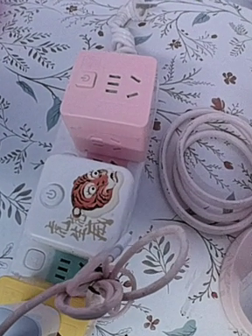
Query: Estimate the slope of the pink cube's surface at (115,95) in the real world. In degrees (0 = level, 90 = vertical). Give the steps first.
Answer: Normal (right, down, forward): x=-0.03, y=-0.36, z=-0.93
Up: x=-0.01, y=-0.37, z=-0.93
Result: 1 deg
